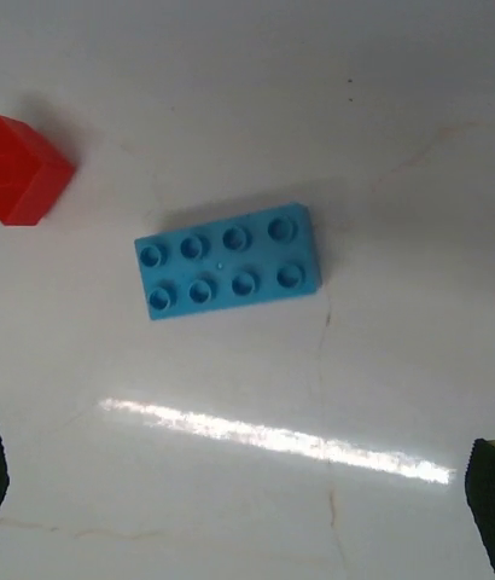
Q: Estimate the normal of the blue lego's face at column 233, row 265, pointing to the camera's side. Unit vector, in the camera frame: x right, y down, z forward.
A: [-0.24, 0.12, -0.96]
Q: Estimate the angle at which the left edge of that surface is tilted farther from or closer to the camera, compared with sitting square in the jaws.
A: 15 degrees farther.
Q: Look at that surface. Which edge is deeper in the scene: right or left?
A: Left.
